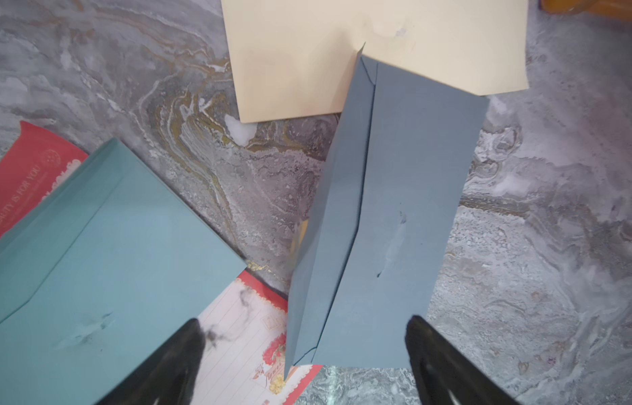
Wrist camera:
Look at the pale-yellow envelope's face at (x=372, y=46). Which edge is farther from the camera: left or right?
right
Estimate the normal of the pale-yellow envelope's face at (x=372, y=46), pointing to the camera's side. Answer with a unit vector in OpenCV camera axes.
(0.21, 0.17, -0.96)
